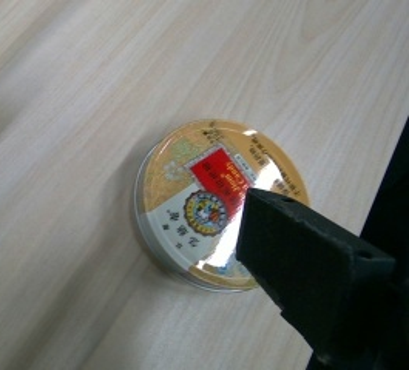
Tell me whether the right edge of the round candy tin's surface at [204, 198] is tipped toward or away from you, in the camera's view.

away

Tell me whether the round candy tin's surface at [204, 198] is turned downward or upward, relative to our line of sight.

up

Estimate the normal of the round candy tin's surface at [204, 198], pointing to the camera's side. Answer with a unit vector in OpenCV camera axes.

[0.43, -0.29, -0.85]

